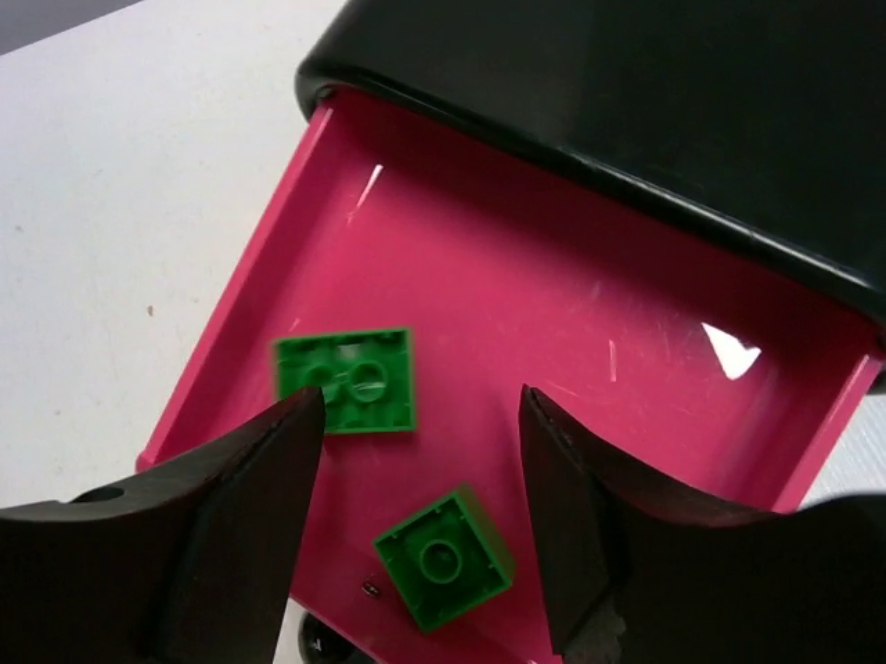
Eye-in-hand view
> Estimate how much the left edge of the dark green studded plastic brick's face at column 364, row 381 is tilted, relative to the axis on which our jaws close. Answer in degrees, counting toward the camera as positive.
-9
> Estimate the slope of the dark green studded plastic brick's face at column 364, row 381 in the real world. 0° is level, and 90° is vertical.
9 deg.
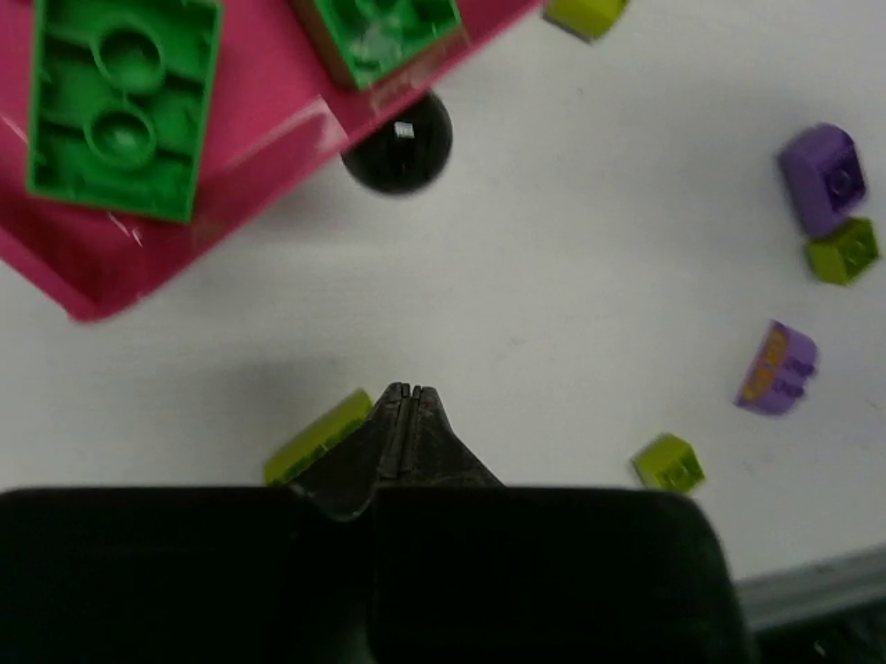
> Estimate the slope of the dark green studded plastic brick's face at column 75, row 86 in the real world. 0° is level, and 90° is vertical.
7 deg.
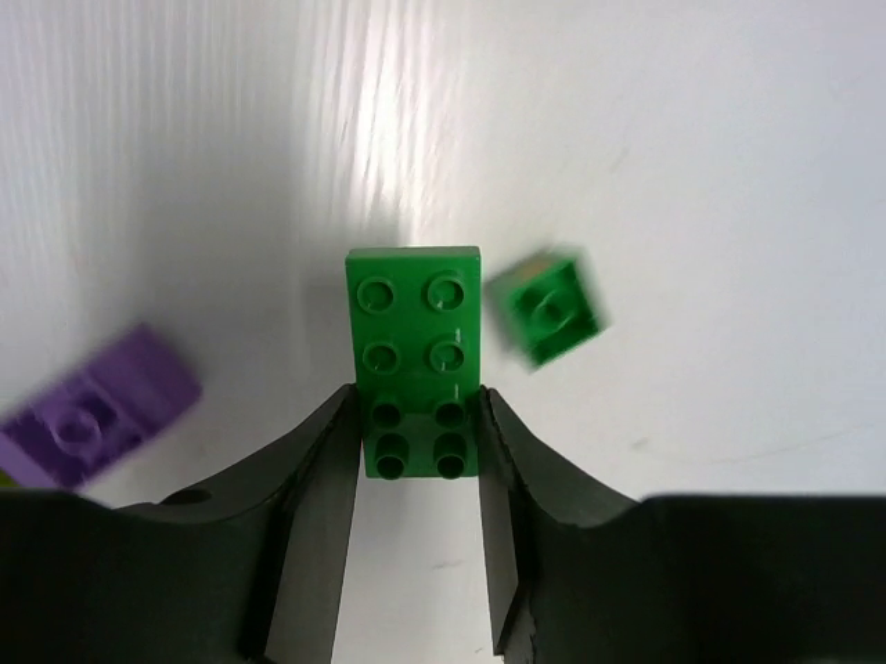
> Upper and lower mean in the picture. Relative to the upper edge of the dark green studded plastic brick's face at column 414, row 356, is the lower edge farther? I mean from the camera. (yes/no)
Yes.
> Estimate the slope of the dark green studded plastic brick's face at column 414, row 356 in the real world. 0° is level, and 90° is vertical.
12 deg.
